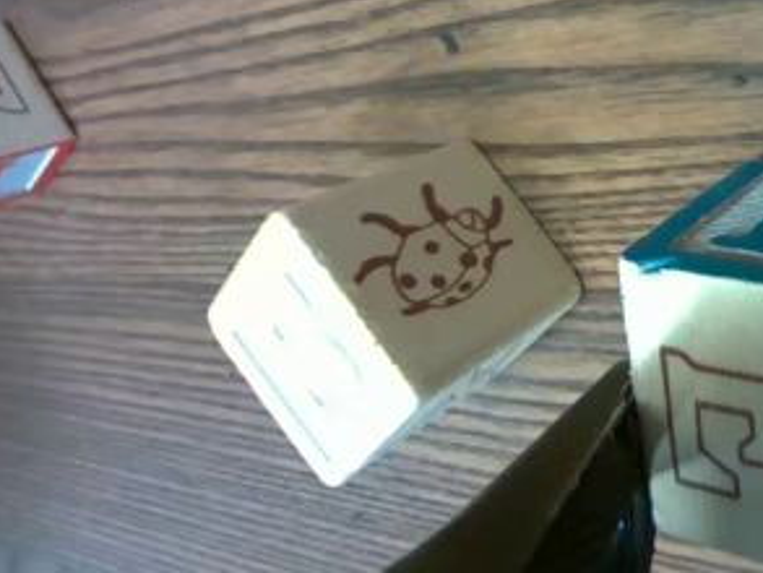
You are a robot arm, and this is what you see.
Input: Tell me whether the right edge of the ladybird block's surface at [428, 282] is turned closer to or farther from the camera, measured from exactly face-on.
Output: Farther
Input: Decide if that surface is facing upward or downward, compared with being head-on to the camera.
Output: Up
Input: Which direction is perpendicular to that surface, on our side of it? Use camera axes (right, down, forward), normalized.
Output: x=0.35, y=-0.45, z=-0.82
